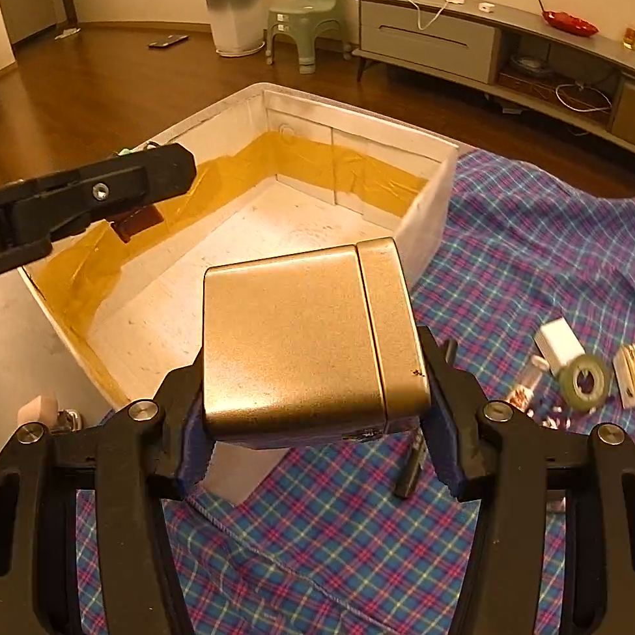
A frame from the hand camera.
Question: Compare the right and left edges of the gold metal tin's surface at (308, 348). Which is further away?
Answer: left

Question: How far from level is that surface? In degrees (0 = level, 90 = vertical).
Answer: 14 degrees

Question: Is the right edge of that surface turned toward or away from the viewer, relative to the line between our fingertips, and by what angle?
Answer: 10 degrees toward

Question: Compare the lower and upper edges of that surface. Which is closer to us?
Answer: lower

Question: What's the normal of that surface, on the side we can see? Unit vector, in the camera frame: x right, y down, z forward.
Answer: [-0.18, -0.36, -0.91]

